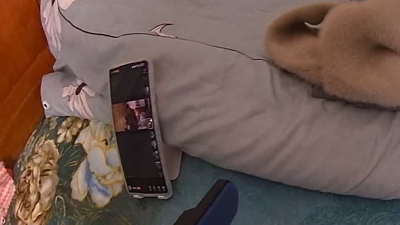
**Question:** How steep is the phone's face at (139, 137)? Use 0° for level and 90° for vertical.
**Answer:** 46°

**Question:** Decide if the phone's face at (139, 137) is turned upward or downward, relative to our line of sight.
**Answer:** downward

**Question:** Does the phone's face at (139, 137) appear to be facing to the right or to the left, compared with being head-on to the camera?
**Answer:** to the left

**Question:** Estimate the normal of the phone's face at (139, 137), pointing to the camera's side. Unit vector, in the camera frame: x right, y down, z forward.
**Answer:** x=-0.40, y=0.10, z=-0.91

